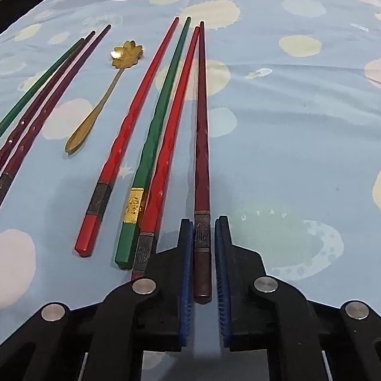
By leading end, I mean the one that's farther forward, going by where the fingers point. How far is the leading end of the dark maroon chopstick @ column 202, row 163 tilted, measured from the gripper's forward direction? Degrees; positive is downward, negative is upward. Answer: -35
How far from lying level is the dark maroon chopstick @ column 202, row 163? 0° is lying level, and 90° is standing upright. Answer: 0°.
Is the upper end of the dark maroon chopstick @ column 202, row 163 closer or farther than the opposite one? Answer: Farther.
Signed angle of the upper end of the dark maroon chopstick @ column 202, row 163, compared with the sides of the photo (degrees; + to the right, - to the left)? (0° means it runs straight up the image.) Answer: 0
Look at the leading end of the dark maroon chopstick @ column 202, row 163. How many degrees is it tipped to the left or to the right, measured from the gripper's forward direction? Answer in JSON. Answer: {"direction": "left", "degrees": 1}
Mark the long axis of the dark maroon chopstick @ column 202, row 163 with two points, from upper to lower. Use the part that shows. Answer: column 202, row 22 and column 202, row 304
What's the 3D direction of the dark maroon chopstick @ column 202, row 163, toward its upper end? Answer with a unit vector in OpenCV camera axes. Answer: (0.02, -0.84, 0.54)
